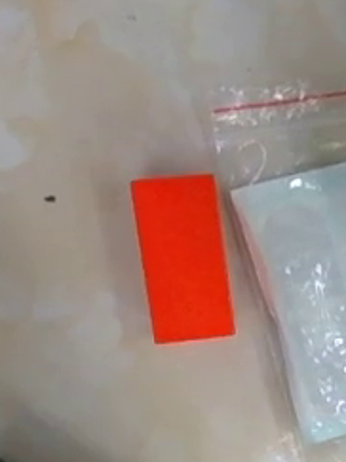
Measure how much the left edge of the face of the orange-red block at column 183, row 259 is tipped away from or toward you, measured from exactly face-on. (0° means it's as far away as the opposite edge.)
Away by 1°.
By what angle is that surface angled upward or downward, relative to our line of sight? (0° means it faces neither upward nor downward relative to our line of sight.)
0°.
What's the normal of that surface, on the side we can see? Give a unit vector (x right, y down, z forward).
[-0.03, -0.04, -1.00]
